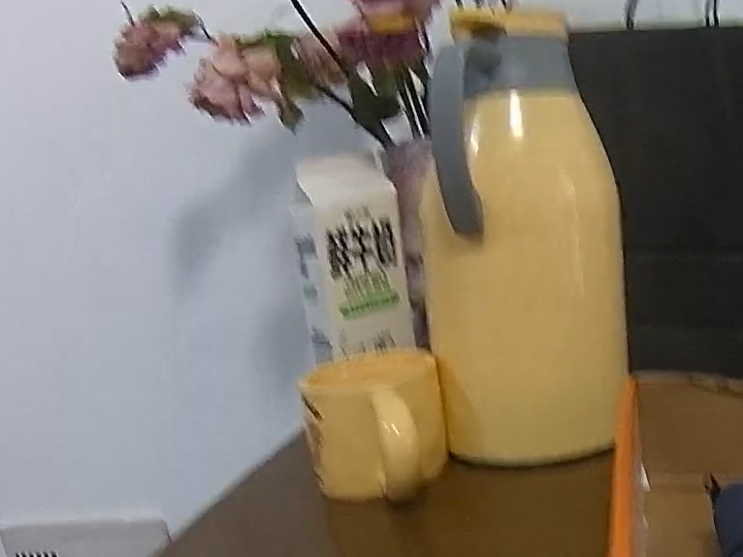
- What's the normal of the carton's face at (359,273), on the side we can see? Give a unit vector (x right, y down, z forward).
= x=0.29, y=0.00, z=-0.96
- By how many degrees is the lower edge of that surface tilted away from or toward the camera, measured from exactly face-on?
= 0°
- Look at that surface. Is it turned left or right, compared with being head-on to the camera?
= right
